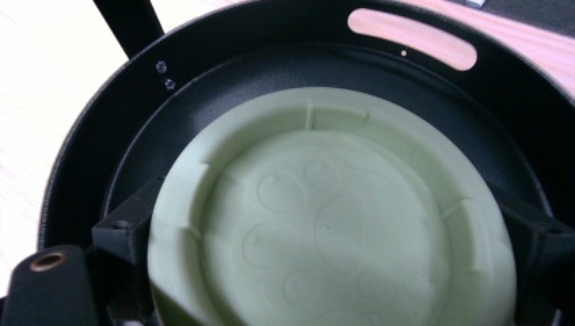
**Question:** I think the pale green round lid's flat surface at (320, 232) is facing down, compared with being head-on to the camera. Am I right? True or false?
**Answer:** False

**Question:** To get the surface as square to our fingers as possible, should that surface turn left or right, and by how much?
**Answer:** 0°

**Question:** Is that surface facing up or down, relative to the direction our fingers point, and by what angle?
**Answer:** 42° up

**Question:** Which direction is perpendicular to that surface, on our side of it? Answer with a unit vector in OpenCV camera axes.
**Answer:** (0.00, -0.40, -0.92)

